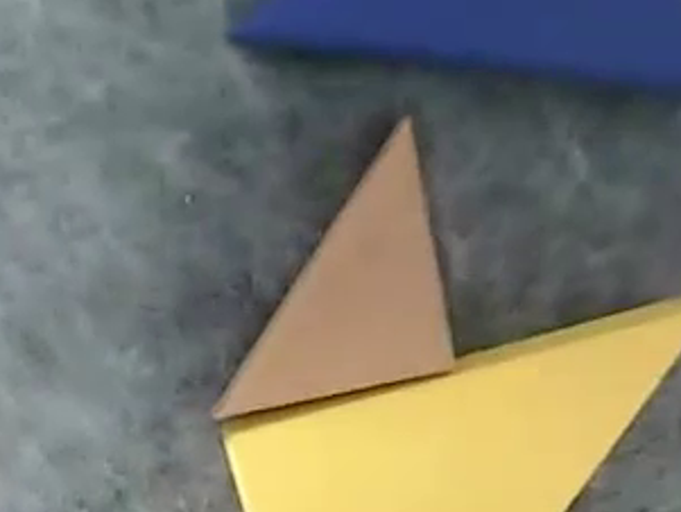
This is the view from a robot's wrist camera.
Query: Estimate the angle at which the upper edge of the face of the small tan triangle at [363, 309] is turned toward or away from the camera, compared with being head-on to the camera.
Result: 7 degrees toward the camera
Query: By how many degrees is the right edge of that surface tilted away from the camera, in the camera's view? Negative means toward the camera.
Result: 7
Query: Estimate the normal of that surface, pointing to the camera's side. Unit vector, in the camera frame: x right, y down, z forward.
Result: (0.10, 0.08, -0.99)
